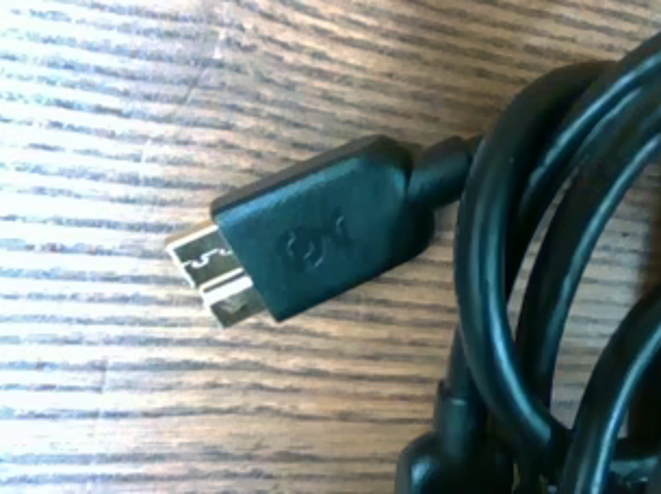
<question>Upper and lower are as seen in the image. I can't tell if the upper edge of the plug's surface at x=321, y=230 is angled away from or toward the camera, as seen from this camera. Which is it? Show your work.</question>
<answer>Normal (right, down, forward): [0.00, 0.31, -0.95]
Result: Toward.</answer>
